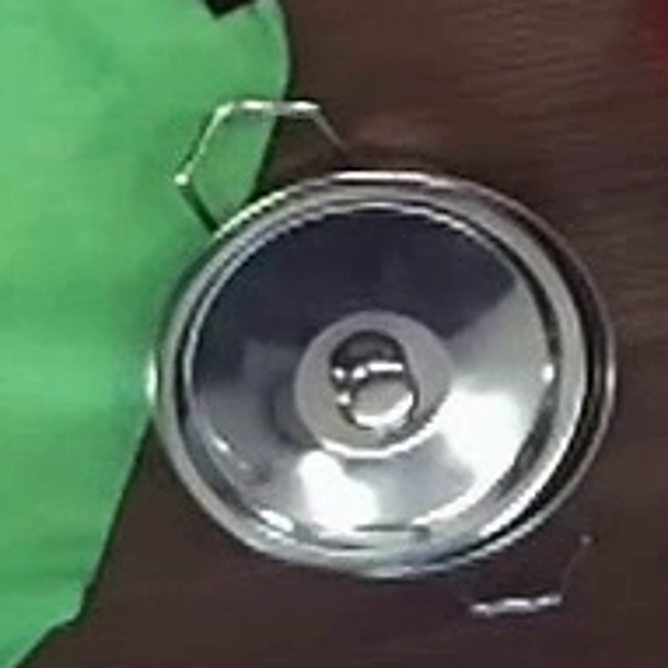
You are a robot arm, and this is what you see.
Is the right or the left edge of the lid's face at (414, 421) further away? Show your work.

Normal (right, down, forward): [-0.20, 0.32, -0.92]
Result: Left

